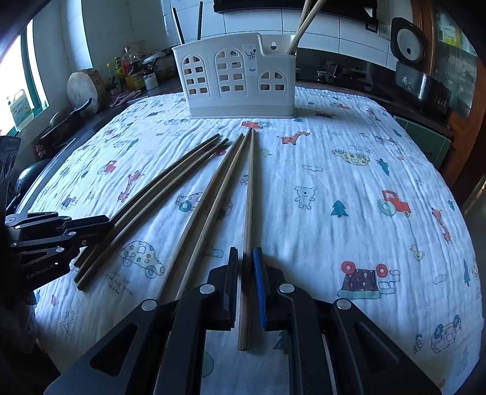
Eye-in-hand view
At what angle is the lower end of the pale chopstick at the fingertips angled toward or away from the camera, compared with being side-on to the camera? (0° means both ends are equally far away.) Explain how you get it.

Ends: lower (241, 350); upper (252, 130)
Axis, upper to lower (right, down, forward): (-0.06, 0.75, -0.66)
Result: toward by 41°

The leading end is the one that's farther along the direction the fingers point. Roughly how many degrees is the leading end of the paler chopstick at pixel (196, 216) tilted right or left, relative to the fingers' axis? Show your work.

Ends: upper (241, 134); lower (156, 299)
Axis, lower to upper (right, down, forward): (0.26, -0.71, 0.65)
Fingers: (-0.01, -0.21, 0.98)
Result: right by 19°

